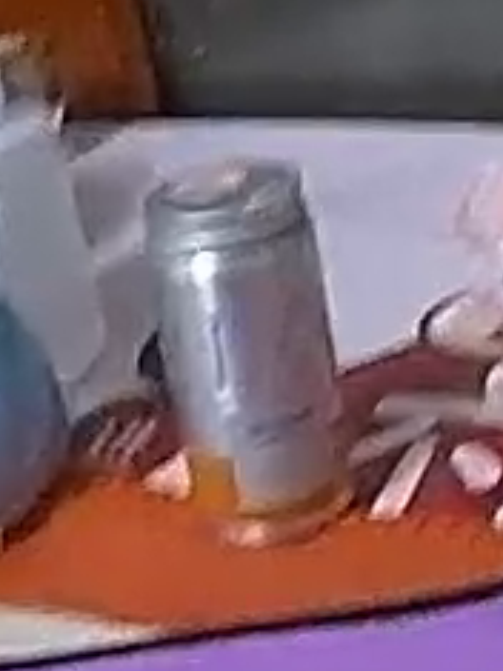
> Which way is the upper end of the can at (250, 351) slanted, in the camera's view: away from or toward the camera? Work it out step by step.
Ends: upper (221, 162); lower (281, 540)
Axis, lower to upper (right, down, forward): [-0.16, -0.92, -0.35]
Result: Toward the camera.
